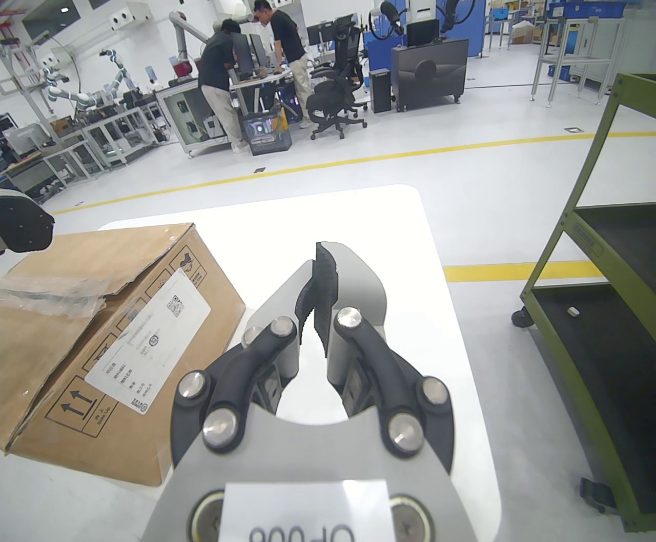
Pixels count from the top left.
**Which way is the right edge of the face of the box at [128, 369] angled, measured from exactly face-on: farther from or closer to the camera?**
farther

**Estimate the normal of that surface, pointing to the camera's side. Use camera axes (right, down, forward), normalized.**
x=0.96, y=0.01, z=-0.30

